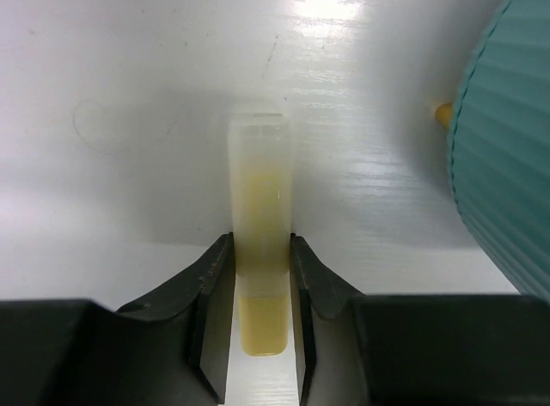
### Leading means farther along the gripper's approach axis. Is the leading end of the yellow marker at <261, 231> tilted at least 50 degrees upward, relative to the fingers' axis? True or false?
True

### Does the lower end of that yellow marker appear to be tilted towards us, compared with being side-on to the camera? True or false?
False

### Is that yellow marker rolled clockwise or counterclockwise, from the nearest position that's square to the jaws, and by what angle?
0 degrees

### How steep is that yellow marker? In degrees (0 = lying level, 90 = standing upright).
7 degrees

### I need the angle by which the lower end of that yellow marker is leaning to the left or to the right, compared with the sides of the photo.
2 degrees to the right

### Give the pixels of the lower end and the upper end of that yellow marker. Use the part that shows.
<265, 354> and <257, 114>

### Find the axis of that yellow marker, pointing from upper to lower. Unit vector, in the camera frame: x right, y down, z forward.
[0.02, 0.91, 0.40]

